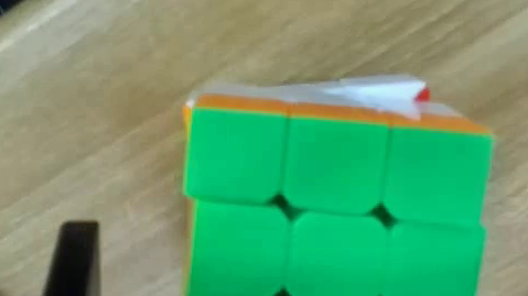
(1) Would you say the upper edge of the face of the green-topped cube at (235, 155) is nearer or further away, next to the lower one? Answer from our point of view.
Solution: nearer
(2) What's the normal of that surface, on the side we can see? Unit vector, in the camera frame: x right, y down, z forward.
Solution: [0.02, 0.20, -0.98]
